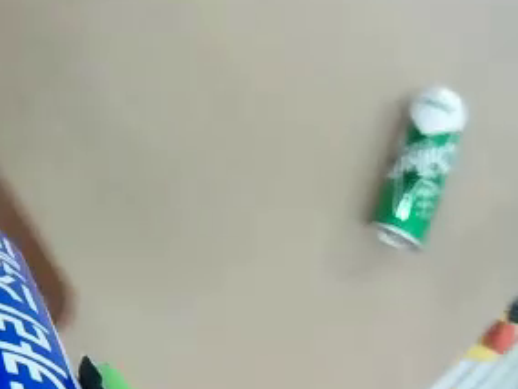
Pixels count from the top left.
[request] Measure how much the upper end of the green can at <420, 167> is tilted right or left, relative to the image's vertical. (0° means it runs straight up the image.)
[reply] 20° right
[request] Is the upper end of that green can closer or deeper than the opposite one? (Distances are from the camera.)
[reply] deeper
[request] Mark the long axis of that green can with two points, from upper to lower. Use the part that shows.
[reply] <446, 88> and <390, 245>
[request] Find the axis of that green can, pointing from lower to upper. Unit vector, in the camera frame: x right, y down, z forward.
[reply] x=0.42, y=-0.89, z=0.17
